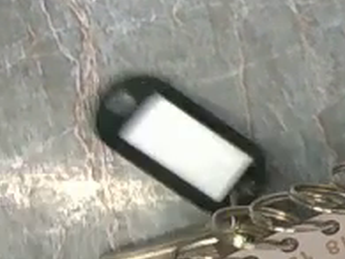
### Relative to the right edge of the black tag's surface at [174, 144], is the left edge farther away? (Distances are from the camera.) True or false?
true

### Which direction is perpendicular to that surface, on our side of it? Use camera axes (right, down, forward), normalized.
x=-0.29, y=-0.03, z=-0.96

